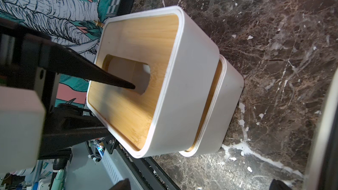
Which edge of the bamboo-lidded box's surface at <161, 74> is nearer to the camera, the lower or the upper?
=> The lower edge.
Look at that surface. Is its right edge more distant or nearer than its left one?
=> Nearer.
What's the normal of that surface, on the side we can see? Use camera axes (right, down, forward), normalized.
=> x=-0.74, y=-0.17, z=-0.65
